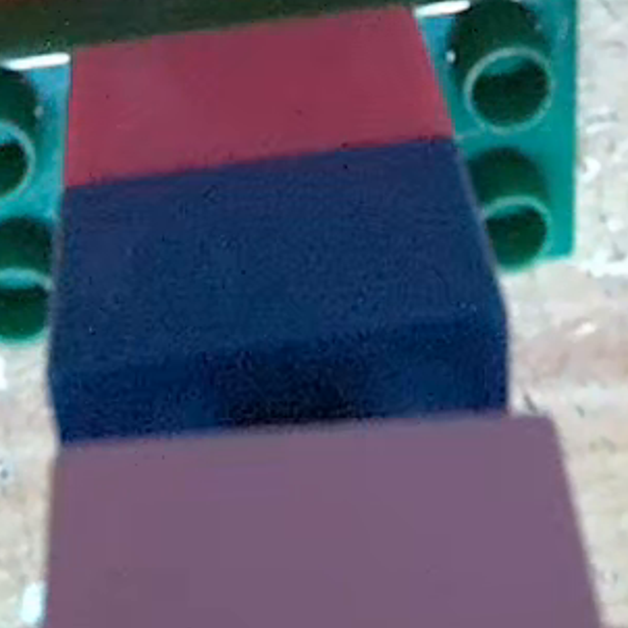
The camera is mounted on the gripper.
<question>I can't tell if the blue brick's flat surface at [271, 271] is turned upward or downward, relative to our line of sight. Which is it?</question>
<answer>Upward</answer>
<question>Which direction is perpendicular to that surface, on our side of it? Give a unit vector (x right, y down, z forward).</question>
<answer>(-0.07, -0.68, -0.73)</answer>
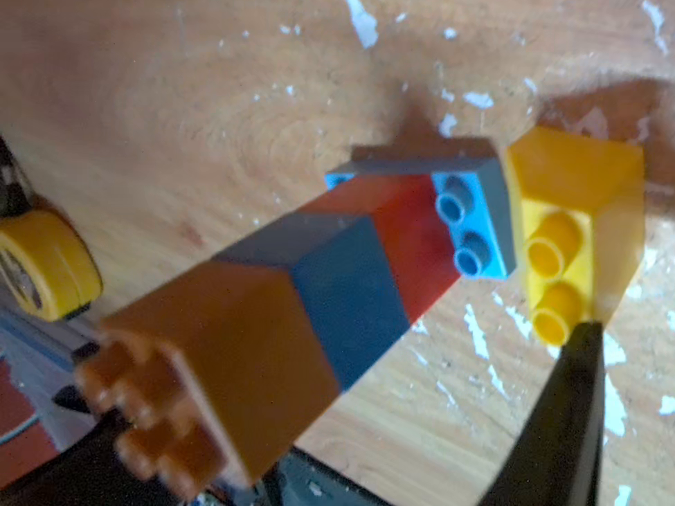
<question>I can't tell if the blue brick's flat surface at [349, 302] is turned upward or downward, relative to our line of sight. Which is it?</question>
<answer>Downward</answer>
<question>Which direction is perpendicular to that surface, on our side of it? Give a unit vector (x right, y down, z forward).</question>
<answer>(0.55, 0.16, -0.82)</answer>
